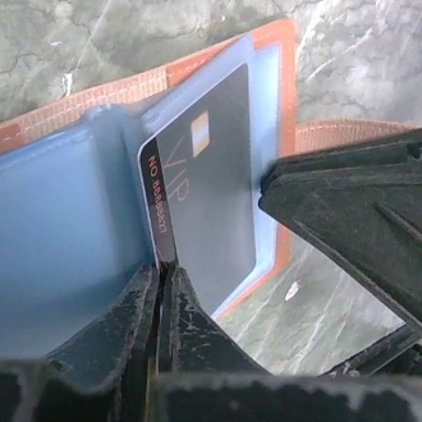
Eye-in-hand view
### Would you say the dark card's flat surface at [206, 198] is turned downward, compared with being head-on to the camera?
Yes.

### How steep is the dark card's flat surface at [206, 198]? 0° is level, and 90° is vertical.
9 deg.

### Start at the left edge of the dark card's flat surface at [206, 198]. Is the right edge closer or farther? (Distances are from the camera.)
Farther.

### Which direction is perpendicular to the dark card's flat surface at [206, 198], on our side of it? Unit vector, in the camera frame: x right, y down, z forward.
(0.82, 0.29, -0.49)

